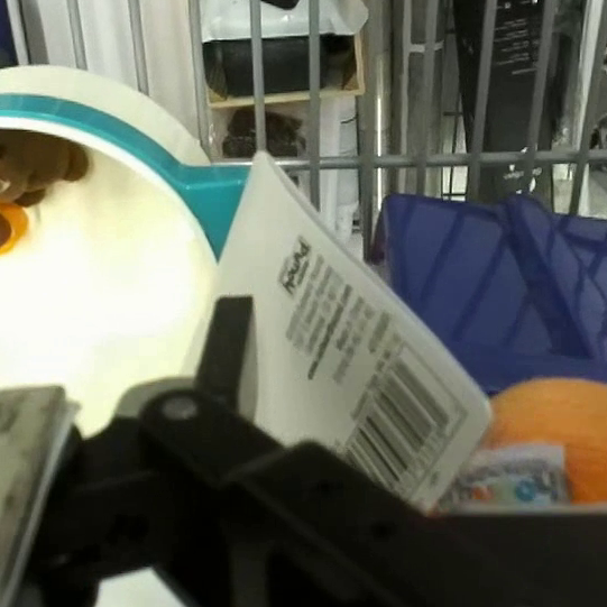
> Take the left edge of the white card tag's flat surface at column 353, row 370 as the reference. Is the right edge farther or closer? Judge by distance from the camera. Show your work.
Normal (right, down, forward): (-0.75, 0.25, -0.62)
Result: closer
